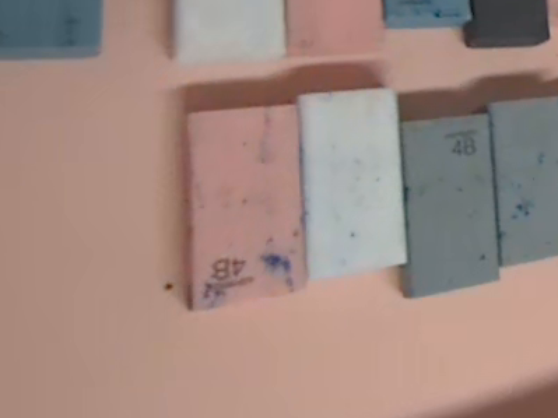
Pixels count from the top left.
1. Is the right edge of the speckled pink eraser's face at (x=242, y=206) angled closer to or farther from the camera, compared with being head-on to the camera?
farther
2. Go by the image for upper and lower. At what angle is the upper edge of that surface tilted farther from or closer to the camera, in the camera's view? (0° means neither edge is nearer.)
0 degrees
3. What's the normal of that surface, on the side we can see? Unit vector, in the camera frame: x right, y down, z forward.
(0.17, 0.00, -0.99)
